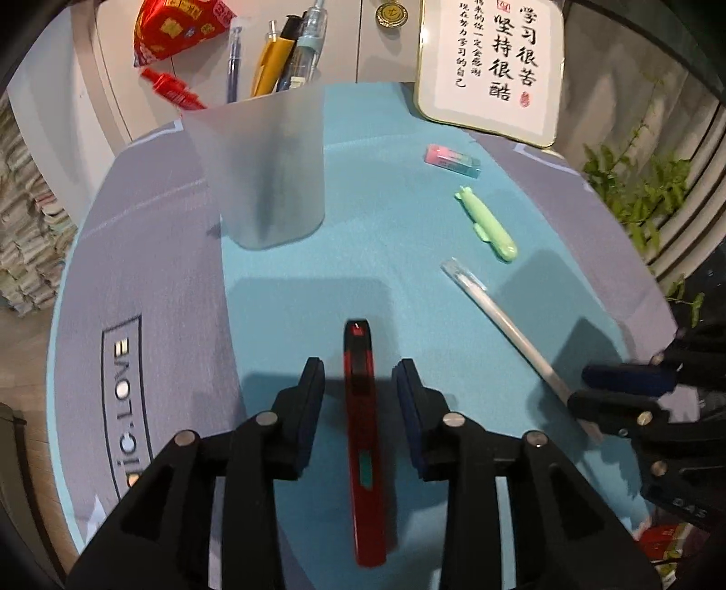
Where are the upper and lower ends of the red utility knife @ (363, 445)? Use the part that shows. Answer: (355, 319) and (373, 568)
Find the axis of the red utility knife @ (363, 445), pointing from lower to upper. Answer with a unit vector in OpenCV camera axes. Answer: [-0.06, -0.86, 0.50]
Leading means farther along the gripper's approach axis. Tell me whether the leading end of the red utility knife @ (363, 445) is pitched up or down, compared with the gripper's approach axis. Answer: up
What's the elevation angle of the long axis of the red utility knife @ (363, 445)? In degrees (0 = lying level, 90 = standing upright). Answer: 2 degrees
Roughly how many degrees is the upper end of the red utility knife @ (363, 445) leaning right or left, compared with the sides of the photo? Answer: 4 degrees left
